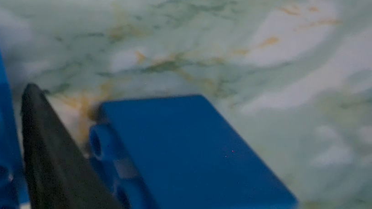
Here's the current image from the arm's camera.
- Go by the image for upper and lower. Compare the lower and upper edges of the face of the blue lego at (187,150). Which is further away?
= upper
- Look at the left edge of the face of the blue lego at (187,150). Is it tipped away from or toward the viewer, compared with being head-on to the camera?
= toward
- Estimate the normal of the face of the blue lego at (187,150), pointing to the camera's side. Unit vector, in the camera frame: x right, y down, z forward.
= [0.34, -0.68, -0.65]
